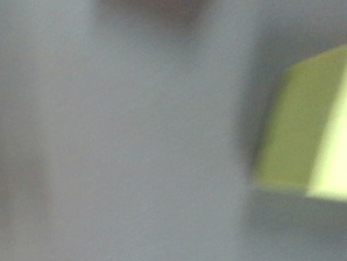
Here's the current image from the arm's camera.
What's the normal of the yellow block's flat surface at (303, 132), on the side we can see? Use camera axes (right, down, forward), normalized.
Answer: x=-0.95, y=-0.20, z=-0.24
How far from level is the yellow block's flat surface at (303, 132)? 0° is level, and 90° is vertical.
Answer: 90 degrees
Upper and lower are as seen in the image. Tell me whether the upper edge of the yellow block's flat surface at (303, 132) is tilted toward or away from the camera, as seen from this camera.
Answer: away from the camera
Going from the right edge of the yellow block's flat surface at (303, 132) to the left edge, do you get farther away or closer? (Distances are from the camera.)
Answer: farther away
